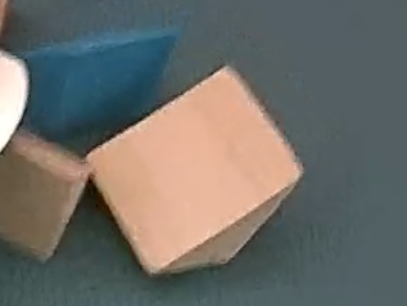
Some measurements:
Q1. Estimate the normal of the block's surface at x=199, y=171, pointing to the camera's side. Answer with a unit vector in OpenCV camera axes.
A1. (0.01, -0.42, -0.91)

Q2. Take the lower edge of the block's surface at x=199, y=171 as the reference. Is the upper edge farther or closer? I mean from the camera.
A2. farther

